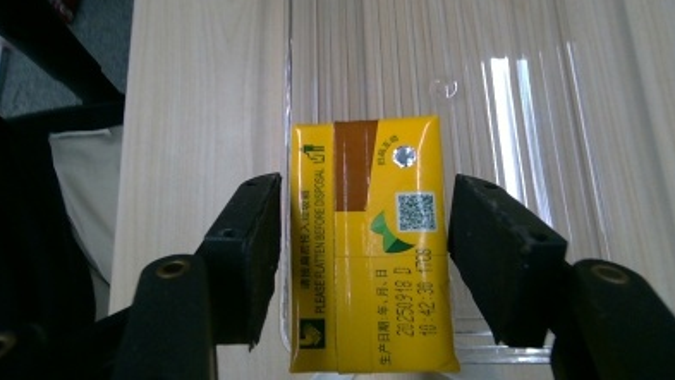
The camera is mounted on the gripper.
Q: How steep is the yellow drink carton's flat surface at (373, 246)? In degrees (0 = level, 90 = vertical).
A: 1 degree
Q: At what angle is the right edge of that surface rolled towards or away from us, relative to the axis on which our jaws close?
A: 6 degrees towards us
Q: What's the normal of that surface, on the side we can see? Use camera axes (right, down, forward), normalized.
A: (-0.07, -0.17, -0.98)
